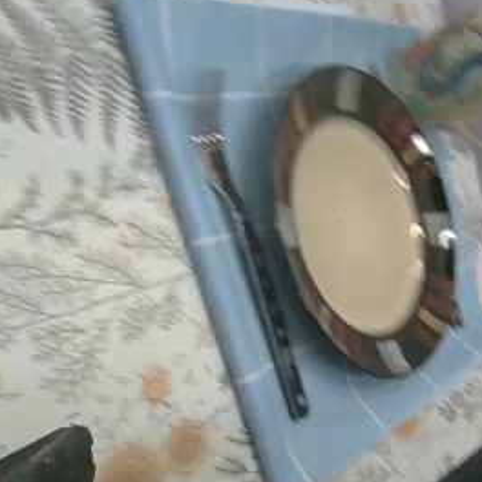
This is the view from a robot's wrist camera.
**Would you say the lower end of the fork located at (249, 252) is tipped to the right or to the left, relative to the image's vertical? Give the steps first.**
Ends: lower (306, 416); upper (188, 77)
Result: Right

